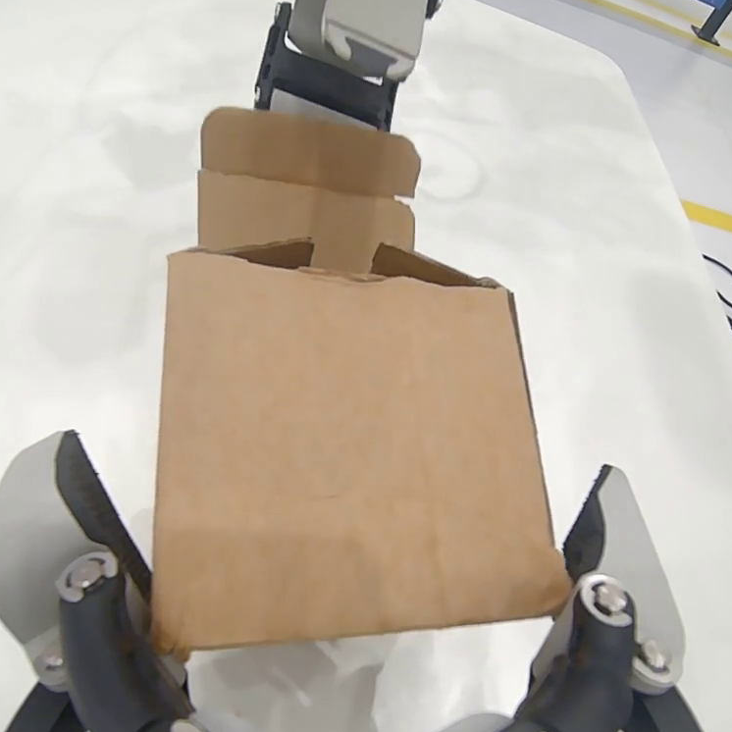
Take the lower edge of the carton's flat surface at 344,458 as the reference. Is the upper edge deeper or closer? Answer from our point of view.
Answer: deeper
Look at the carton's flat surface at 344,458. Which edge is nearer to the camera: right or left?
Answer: the left edge
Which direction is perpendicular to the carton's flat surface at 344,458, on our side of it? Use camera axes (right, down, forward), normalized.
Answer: x=0.25, y=-0.58, z=-0.78
